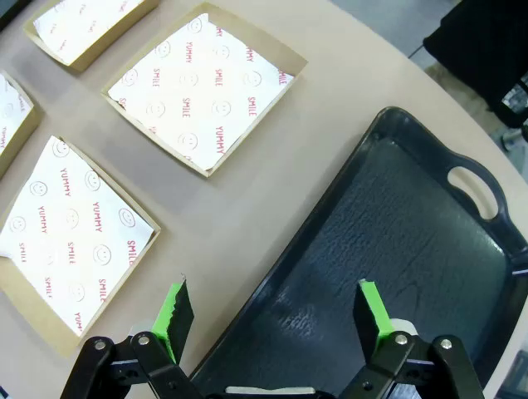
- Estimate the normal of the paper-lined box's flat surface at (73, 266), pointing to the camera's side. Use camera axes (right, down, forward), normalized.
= (0.12, -0.16, -0.98)
